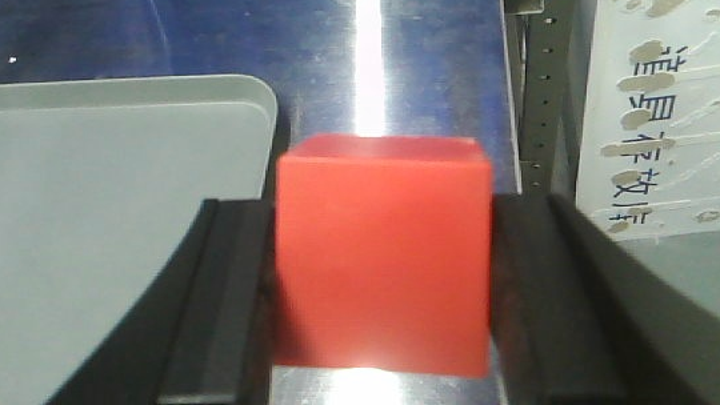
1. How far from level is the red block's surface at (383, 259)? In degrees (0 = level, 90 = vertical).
51°
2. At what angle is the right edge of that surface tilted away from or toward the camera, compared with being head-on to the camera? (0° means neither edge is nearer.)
toward the camera by 2°
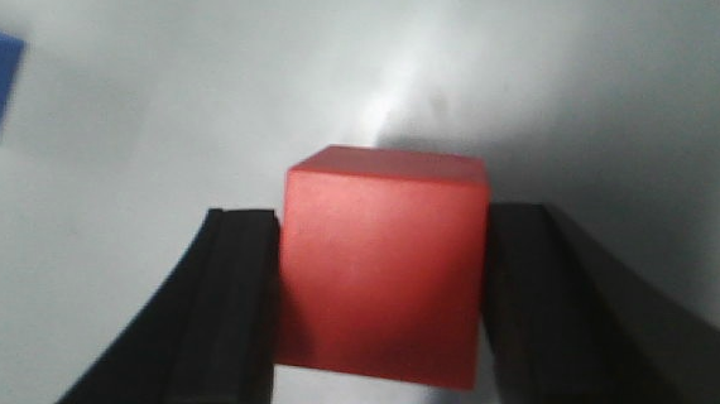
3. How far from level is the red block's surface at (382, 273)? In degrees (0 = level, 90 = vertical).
10°
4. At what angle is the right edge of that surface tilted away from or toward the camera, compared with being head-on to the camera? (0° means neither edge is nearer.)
toward the camera by 6°
